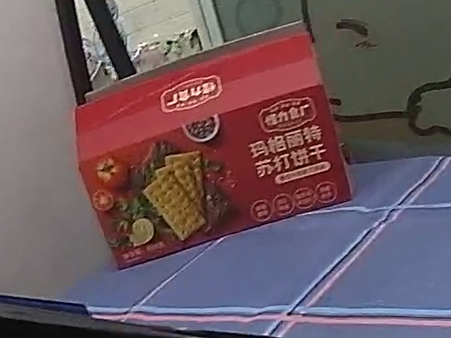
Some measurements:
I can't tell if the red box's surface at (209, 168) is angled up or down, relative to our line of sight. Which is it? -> Down
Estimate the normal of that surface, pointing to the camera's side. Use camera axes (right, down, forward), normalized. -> [-0.08, 0.22, -0.97]
